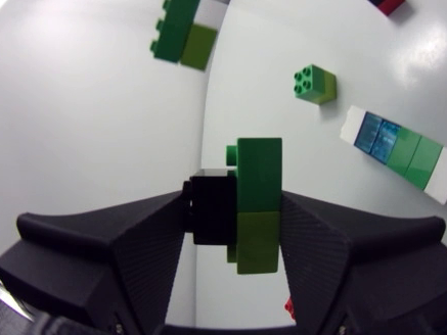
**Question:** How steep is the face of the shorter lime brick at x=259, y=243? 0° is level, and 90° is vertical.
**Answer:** 71°

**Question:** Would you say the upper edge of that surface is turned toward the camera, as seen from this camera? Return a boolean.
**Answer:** true

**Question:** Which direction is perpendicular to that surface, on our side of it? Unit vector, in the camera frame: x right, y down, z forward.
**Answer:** (0.00, 0.11, -0.99)

